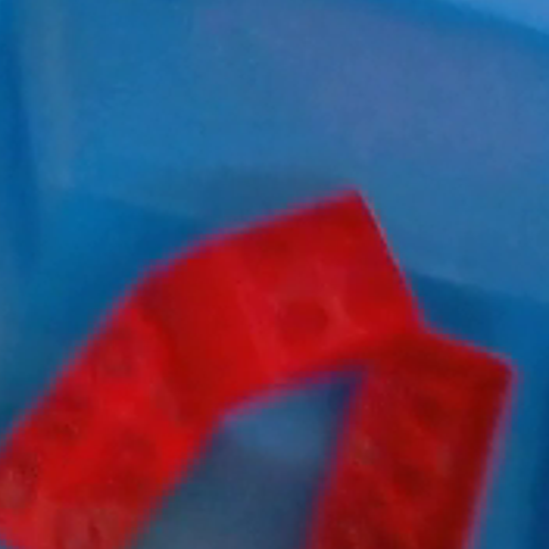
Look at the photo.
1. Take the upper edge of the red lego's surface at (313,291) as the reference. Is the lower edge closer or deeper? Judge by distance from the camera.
Closer.
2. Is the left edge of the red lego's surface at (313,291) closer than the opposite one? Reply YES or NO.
YES
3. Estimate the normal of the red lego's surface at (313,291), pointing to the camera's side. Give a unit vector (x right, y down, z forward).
(0.15, -0.24, -0.96)
